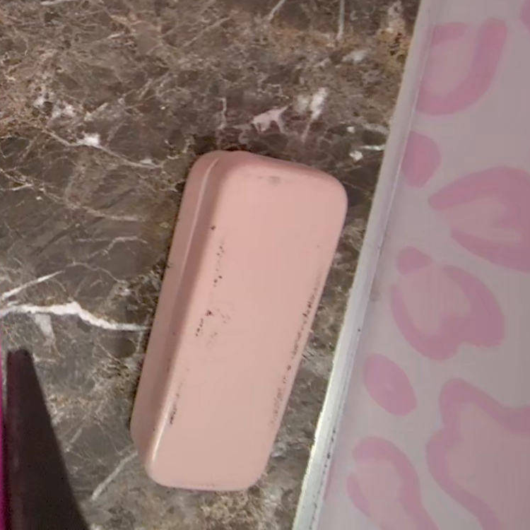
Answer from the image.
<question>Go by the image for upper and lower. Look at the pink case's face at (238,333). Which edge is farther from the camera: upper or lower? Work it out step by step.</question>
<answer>Normal (right, down, forward): x=0.54, y=0.41, z=-0.73
Result: The lower edge</answer>
